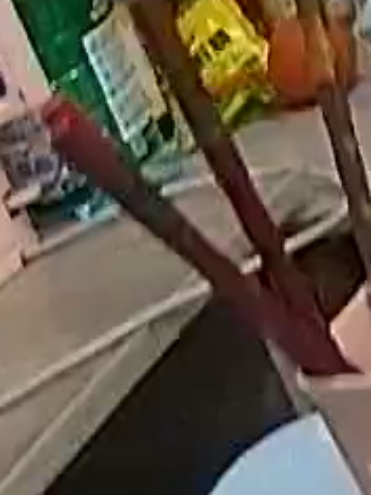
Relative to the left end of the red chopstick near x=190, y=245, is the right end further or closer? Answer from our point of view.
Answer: further
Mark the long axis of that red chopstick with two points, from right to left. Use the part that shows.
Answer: x=341, y=380 and x=43, y=109
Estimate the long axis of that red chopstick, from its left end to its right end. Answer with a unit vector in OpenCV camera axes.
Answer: x=0.69, y=0.61, z=0.39
